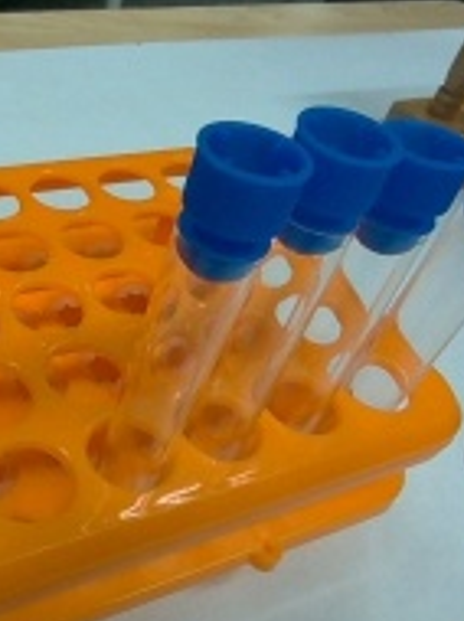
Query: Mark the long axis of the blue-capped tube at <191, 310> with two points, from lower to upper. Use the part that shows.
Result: <119, 485> and <265, 129>
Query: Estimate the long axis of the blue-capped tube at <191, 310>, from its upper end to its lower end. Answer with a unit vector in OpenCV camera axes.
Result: (-0.31, 0.66, 0.68)
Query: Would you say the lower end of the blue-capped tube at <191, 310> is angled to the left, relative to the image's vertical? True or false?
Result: true
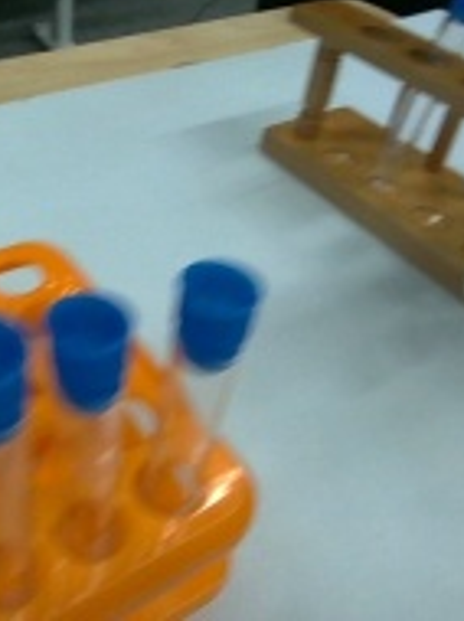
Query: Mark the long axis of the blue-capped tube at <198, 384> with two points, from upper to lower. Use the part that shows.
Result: <227, 262> and <167, 513>
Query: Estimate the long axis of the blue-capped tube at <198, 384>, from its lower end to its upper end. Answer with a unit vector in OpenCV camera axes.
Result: (0.19, -0.70, -0.69)
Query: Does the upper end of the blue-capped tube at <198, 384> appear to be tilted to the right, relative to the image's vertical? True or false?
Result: true
